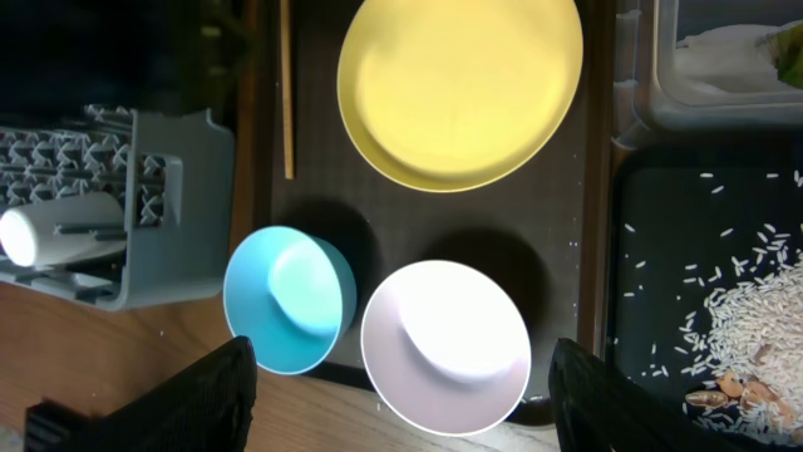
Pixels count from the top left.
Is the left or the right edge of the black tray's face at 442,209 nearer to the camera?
Right.
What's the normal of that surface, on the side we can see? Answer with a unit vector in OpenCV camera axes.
[-0.38, 0.01, -0.92]
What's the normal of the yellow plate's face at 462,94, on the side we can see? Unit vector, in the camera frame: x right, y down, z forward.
[-0.39, 0.01, -0.92]
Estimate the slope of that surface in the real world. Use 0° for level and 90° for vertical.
1 degree.
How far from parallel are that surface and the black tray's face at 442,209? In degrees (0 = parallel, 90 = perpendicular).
0 degrees.
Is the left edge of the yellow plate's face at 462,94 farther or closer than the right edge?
Farther.
